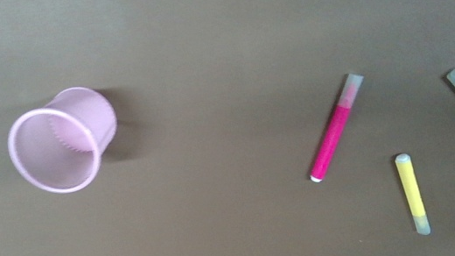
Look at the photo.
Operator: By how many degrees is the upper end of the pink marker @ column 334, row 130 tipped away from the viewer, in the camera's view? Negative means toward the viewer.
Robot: -15
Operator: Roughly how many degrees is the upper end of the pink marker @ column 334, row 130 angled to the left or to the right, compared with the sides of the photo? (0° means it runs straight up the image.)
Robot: 21° right
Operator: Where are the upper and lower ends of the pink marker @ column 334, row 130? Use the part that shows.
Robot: column 356, row 74 and column 314, row 181
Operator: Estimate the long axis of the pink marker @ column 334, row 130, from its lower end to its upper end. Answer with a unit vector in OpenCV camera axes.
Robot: (0.20, -0.93, -0.31)
